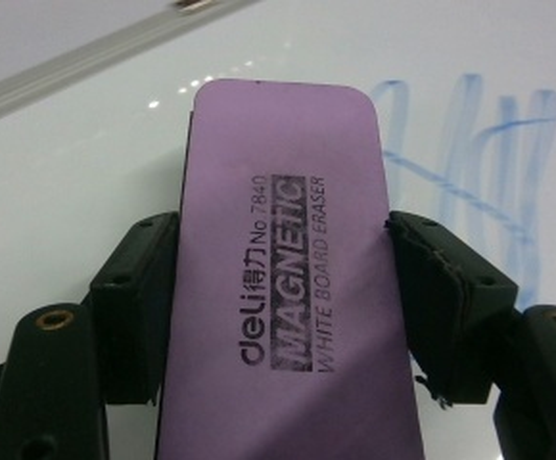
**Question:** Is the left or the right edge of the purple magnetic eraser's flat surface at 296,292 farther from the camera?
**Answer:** right

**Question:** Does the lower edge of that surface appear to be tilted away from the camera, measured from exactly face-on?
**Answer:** no

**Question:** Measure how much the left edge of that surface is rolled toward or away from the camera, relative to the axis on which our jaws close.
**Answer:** toward by 3 degrees

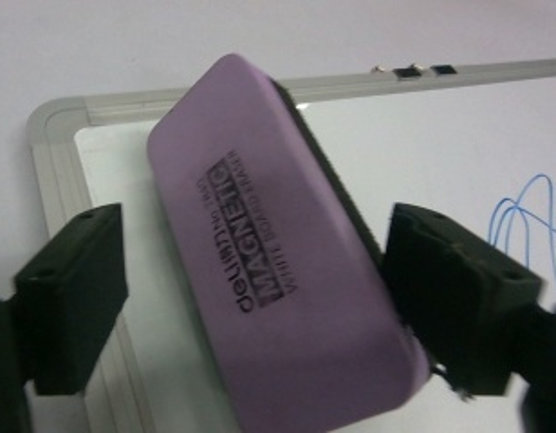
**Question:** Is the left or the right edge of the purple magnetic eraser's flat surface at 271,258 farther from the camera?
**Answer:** left

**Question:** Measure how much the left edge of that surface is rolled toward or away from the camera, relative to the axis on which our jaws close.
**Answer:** away by 33 degrees

